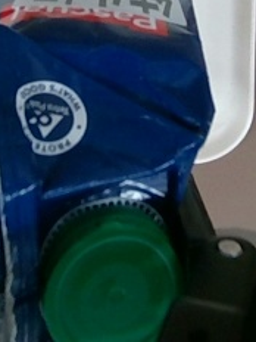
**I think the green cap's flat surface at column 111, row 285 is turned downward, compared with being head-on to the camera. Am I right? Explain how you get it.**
Normal (right, down, forward): (0.15, 0.42, -0.89)
Result: Yes.

